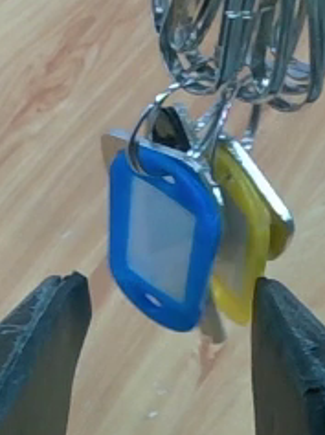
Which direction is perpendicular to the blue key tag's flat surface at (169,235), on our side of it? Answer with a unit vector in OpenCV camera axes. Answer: [-0.52, 0.46, -0.72]
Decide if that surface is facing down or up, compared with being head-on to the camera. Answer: down
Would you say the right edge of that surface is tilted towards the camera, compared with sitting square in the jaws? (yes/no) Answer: yes
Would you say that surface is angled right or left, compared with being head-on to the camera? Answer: left
